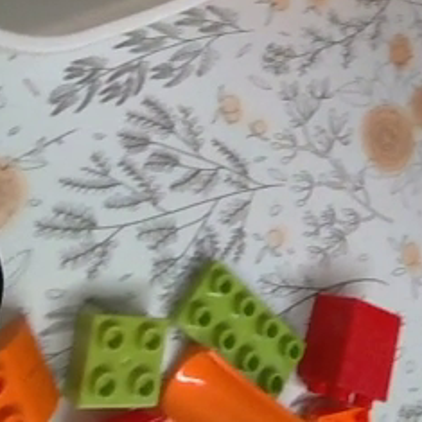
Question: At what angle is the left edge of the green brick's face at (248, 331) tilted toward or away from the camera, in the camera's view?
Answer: toward by 32 degrees

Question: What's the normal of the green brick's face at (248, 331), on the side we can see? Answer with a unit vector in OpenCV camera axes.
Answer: (0.48, -0.01, -0.87)

